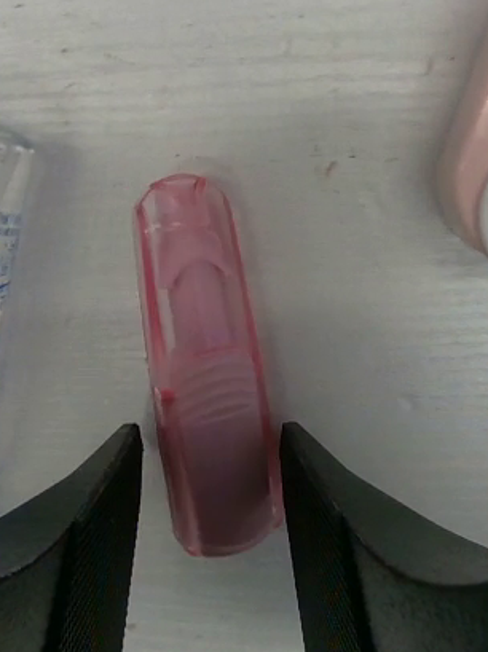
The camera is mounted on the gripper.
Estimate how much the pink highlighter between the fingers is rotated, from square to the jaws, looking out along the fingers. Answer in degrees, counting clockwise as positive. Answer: -11
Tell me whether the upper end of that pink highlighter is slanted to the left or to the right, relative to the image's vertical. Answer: to the left
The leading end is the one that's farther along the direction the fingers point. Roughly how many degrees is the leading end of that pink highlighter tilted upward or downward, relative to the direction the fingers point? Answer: 48 degrees upward
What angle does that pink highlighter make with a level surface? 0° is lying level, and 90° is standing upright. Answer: 8 degrees
